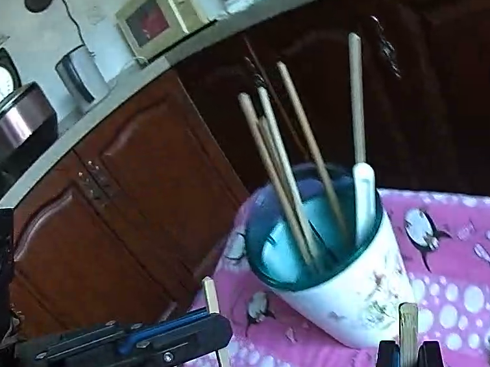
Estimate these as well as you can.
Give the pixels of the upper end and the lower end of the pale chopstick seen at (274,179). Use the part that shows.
(242,93) and (310,265)

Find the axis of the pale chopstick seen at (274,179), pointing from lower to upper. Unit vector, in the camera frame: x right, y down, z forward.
(-0.39, -0.92, 0.06)

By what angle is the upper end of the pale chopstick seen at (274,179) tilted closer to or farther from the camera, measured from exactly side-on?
Farther by 2 degrees.

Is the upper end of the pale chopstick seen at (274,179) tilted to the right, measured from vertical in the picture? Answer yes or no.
No.

